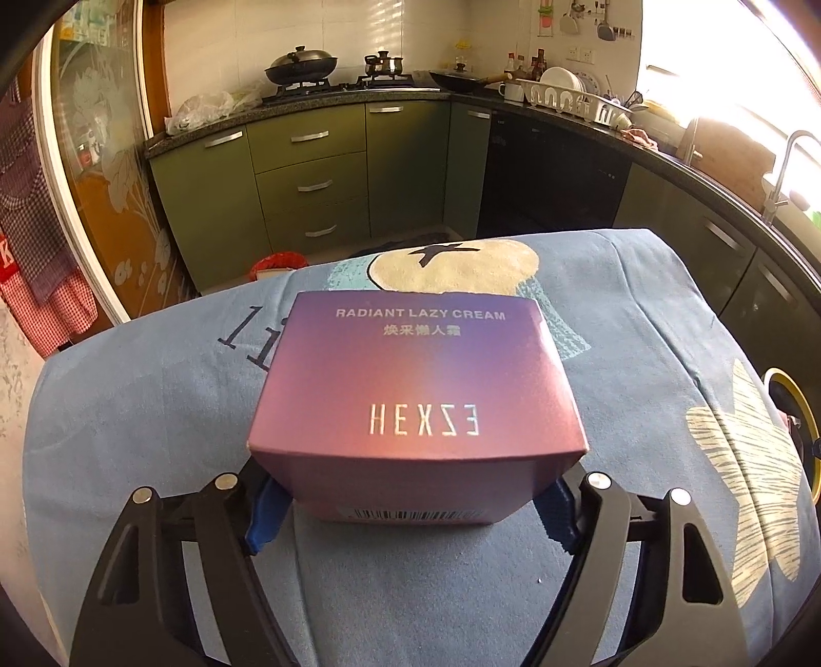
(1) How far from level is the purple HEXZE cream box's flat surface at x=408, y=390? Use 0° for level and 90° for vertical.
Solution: 1 degree
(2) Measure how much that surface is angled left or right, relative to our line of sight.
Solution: right by 2 degrees
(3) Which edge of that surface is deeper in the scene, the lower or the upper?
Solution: upper
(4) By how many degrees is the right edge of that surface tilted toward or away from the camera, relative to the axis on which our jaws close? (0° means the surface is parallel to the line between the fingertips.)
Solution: away by 1 degree
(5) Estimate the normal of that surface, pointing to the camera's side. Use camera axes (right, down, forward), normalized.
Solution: (0.04, -0.68, -0.74)
